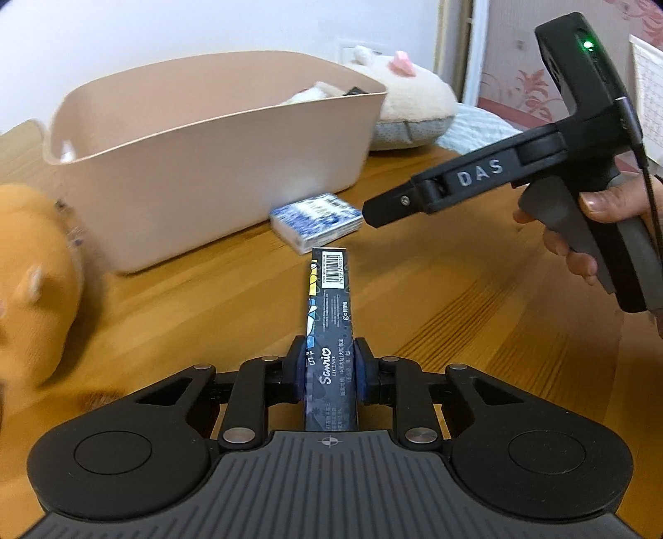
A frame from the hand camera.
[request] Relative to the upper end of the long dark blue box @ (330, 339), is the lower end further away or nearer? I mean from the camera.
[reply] Nearer.
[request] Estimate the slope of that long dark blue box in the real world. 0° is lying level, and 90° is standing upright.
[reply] 5°.
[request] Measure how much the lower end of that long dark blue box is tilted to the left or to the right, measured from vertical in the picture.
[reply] Right by 1°.
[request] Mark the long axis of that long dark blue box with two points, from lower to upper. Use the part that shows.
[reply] (331, 431) and (328, 247)
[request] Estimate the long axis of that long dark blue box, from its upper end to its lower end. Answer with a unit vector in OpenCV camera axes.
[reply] [0.02, 0.61, -0.79]
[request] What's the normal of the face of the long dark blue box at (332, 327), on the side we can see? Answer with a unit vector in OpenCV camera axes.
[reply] [0.04, -0.80, -0.60]
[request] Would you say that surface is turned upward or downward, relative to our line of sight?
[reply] Up.
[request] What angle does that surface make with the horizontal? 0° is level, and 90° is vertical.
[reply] 6°.
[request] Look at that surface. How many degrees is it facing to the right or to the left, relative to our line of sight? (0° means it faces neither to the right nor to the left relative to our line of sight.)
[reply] Right by 3°.
